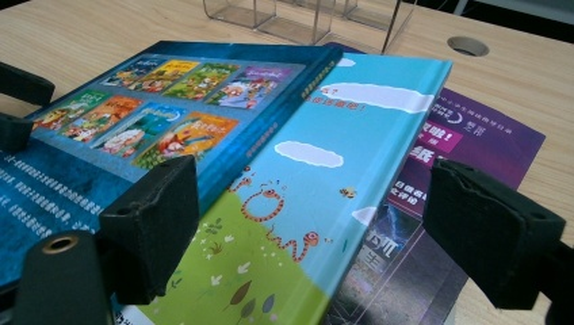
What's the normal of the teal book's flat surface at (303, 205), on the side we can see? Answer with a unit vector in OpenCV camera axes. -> [-0.19, -0.71, -0.68]
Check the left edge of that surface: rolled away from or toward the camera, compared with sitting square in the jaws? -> Away.
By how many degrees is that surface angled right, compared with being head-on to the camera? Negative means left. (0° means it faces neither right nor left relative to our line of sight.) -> -11
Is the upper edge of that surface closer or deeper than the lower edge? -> Deeper.
